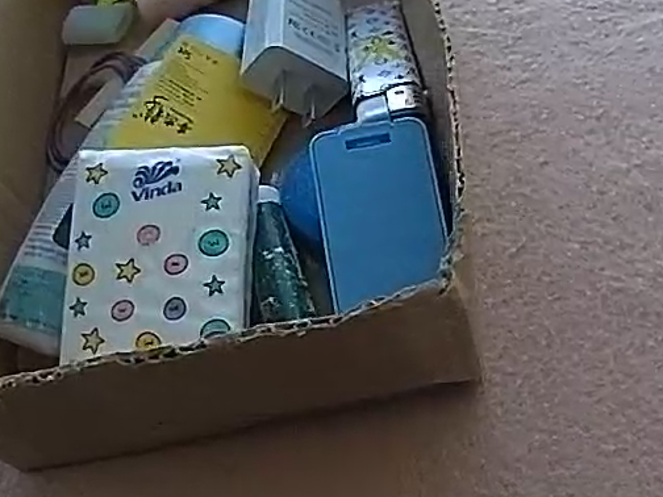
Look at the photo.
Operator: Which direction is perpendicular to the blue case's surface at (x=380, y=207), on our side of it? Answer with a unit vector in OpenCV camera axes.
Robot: [-0.16, -0.27, -0.95]
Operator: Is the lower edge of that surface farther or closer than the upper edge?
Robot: Closer
